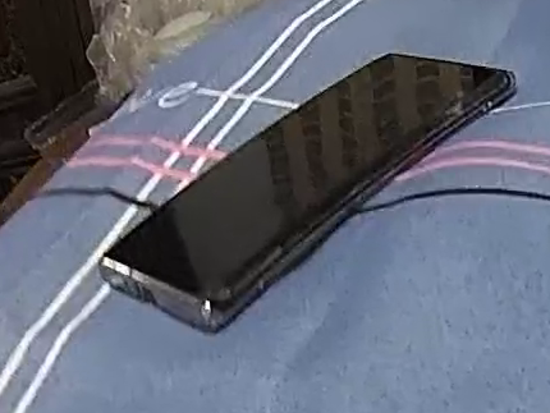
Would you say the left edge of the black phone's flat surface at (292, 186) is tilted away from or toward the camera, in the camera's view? Away
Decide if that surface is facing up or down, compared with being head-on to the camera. Up
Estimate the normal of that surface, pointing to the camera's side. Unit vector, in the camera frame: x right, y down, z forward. x=-0.28, y=-0.82, z=-0.50
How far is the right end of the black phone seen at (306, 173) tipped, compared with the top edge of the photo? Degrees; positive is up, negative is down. 36
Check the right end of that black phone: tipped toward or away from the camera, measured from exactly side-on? Away
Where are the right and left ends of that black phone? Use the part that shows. (499, 50) and (129, 317)
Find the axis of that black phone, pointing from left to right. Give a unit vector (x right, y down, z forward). x=0.73, y=-0.52, z=0.45
